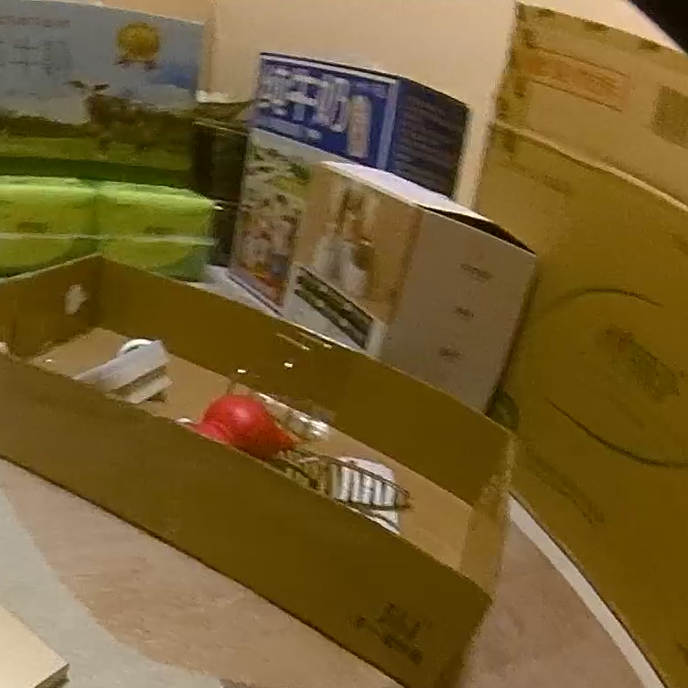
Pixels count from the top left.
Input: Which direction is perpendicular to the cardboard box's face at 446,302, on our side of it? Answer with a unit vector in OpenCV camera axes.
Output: (0.51, 0.41, -0.76)
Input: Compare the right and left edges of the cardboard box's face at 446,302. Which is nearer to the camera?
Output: left
